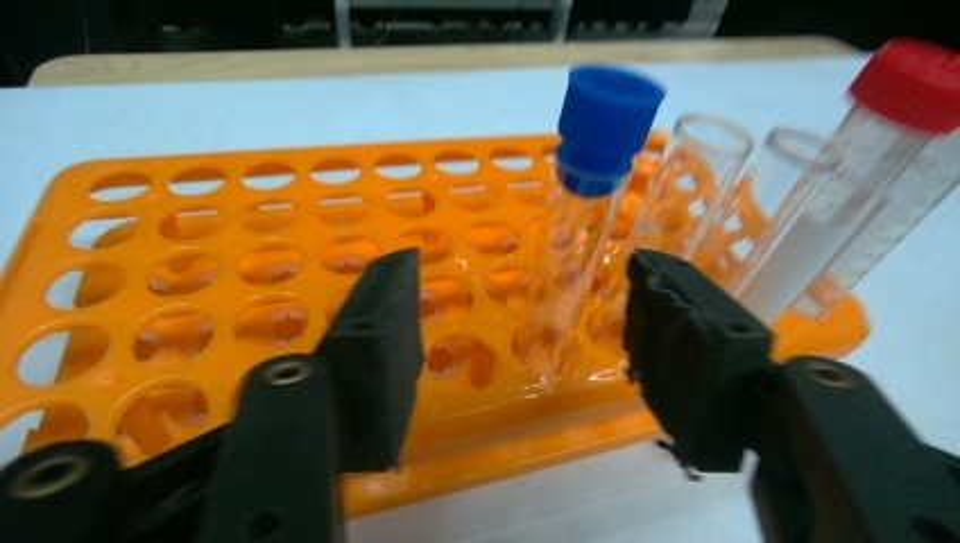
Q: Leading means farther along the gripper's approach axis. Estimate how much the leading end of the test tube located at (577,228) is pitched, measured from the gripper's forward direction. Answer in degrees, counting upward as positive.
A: -59
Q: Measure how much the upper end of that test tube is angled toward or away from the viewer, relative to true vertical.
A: toward by 4 degrees
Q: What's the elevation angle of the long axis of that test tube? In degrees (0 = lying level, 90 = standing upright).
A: 86 degrees
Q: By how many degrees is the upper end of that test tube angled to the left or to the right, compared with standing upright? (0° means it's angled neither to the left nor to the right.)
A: left by 2 degrees
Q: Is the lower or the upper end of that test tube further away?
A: lower
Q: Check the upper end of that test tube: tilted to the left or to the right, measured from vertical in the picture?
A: right
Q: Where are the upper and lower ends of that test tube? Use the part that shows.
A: (623,70) and (534,374)
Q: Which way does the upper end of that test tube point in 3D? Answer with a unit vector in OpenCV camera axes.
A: x=0.07, y=-0.66, z=-0.74
